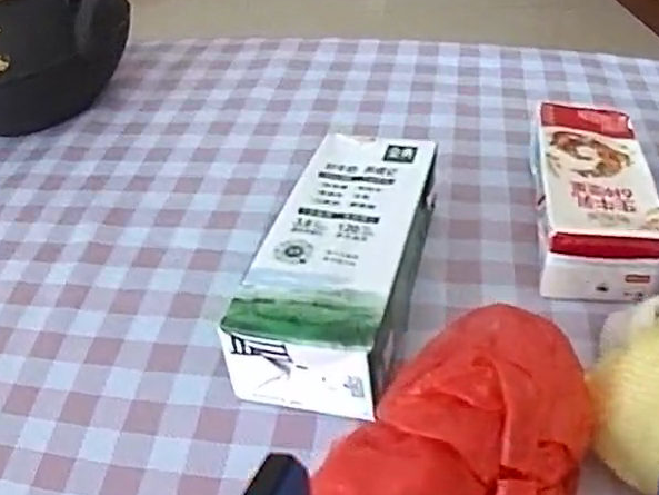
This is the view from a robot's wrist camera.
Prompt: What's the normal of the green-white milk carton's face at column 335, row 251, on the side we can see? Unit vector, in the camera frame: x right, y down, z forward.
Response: x=-0.06, y=-0.79, z=-0.62

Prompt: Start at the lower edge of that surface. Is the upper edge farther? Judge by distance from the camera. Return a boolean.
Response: true

